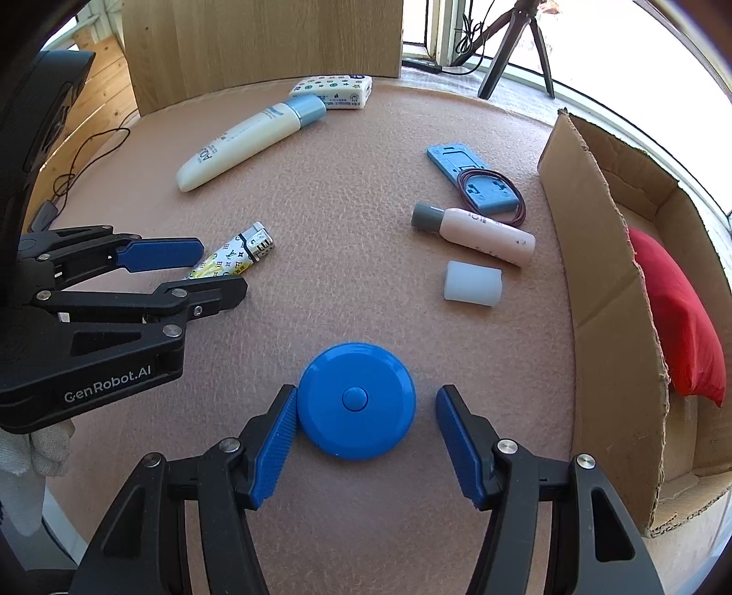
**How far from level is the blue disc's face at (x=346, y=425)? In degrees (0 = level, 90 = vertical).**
7°

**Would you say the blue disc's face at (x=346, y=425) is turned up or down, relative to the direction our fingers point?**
up

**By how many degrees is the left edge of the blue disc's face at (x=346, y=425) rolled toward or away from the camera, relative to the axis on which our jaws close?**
away by 3°

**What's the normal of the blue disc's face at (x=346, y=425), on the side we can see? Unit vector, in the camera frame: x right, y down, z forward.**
[-0.05, -0.34, -0.94]

